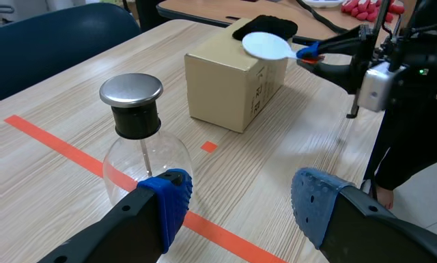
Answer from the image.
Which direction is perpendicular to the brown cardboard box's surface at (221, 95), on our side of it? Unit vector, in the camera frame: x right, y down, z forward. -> [-0.48, 0.54, -0.69]
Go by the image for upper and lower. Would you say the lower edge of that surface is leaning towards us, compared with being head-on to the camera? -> No.
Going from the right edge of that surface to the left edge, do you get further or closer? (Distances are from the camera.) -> Further.
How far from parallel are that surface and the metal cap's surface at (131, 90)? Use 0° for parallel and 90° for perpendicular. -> 90 degrees.
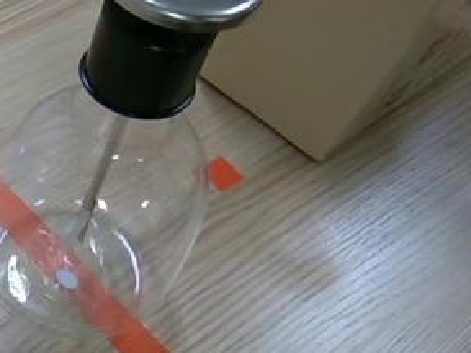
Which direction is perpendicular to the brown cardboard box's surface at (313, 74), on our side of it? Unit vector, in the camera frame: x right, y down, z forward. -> [-0.55, 0.40, -0.73]
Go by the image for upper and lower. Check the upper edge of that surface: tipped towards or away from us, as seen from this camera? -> Towards us.
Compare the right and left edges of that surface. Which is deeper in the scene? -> The left edge.
